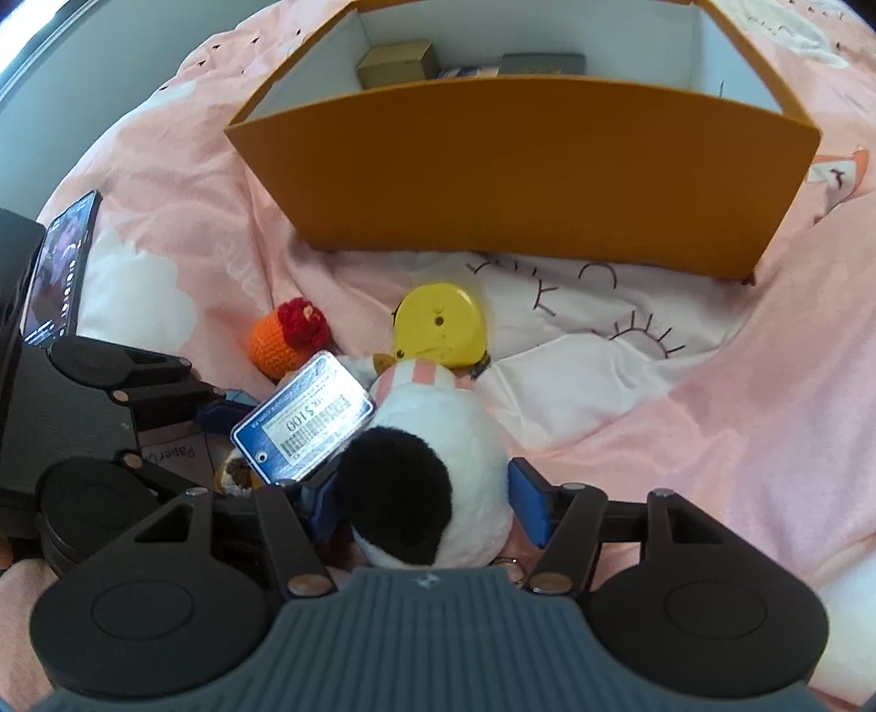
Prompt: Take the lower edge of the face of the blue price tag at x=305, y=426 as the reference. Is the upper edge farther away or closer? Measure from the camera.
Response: farther away

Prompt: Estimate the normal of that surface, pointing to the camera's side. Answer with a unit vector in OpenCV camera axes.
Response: (0.08, -0.43, -0.90)

